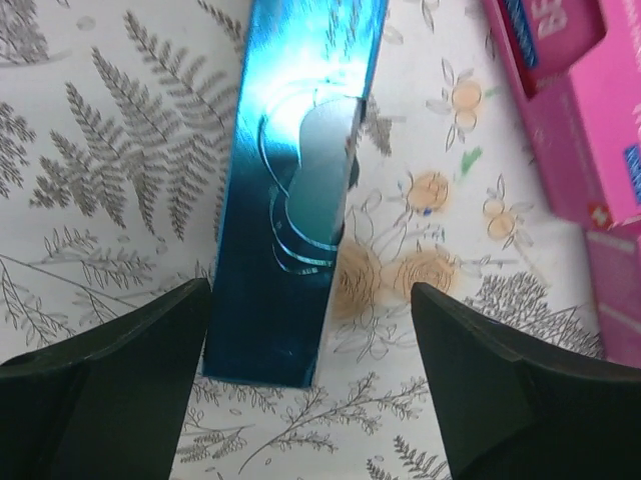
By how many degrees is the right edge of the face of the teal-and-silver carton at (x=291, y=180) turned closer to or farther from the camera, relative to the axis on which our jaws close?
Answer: 4 degrees farther
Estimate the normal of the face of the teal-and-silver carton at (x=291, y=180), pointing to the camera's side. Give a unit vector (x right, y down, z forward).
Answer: [0.09, 0.21, -0.97]
